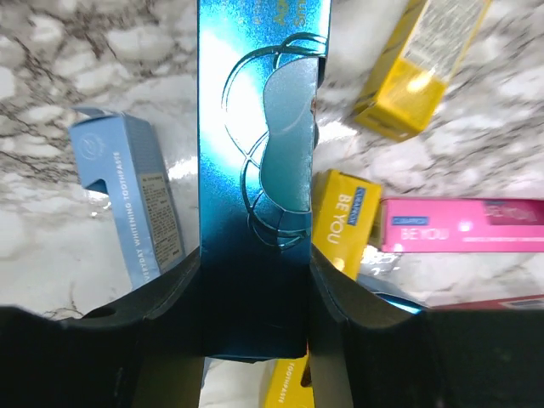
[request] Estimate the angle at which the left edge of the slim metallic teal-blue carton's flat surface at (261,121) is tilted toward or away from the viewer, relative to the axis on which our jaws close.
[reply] 1° toward
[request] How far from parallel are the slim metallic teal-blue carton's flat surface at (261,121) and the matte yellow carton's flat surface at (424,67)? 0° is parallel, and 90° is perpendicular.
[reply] 6°
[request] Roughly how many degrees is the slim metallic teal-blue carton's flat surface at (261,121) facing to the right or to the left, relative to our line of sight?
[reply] 2° left
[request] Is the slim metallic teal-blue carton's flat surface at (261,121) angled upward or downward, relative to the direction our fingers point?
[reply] up
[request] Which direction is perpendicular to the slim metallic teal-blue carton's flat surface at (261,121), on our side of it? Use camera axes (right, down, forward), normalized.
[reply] x=0.00, y=0.12, z=-0.99
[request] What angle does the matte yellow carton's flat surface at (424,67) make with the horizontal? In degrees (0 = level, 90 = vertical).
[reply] 2°
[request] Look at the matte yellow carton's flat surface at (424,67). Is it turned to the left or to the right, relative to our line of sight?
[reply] right
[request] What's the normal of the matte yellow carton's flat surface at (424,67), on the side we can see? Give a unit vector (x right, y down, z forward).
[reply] x=0.10, y=0.09, z=-0.99
